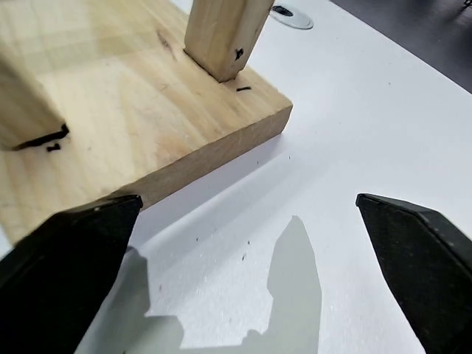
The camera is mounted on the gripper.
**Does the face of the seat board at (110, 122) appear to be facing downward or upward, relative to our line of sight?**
up

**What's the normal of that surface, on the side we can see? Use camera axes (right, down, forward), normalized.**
[0.29, -0.58, -0.76]

